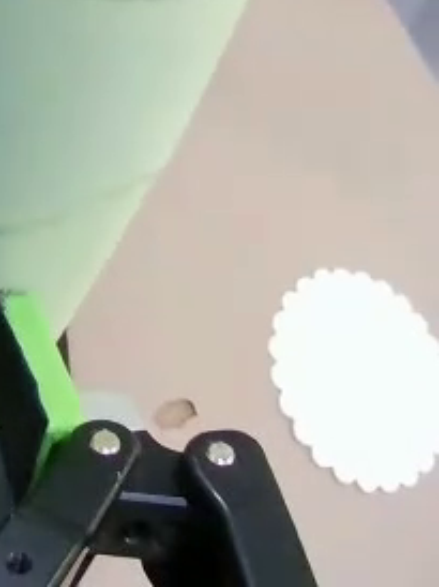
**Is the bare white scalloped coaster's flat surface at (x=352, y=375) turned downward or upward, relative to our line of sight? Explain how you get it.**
Normal (right, down, forward): (0.45, -0.53, -0.72)
Result: upward

